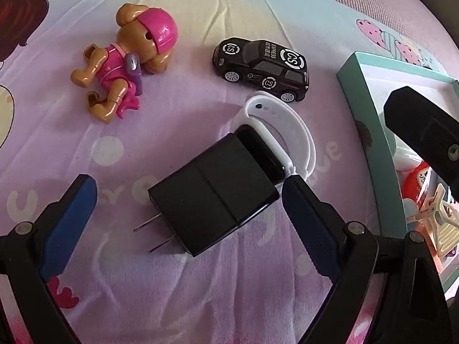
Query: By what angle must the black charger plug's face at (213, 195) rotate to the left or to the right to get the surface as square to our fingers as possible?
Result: Turn it to the left by 3 deg
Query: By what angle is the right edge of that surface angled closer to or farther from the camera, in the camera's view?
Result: Farther from the camera by 9 deg
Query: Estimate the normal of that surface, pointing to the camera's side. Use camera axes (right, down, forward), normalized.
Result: x=0.21, y=-0.22, z=-0.95
